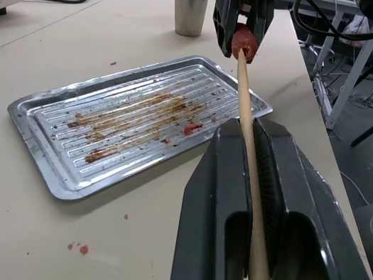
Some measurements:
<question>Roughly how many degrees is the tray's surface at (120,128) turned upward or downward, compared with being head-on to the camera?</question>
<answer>50° up</answer>
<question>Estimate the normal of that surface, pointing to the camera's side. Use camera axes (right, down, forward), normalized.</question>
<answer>(0.09, -0.74, -0.66)</answer>
